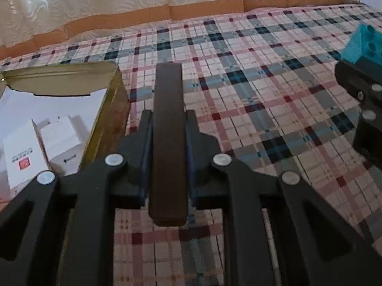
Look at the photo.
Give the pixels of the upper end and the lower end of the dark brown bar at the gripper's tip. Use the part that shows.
(170, 63) and (167, 226)

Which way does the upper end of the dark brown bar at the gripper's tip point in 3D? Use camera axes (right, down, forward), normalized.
x=-0.05, y=-0.86, z=0.50

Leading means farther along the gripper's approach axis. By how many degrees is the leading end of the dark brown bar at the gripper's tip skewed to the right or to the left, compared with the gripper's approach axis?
2° right

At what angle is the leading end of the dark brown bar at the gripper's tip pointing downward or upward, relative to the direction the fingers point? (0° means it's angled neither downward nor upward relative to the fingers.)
23° up

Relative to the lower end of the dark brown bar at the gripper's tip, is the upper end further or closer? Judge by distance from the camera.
further

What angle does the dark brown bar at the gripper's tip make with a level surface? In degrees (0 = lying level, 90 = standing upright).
6°

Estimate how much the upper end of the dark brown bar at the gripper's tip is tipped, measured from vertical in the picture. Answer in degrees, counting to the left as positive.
-1

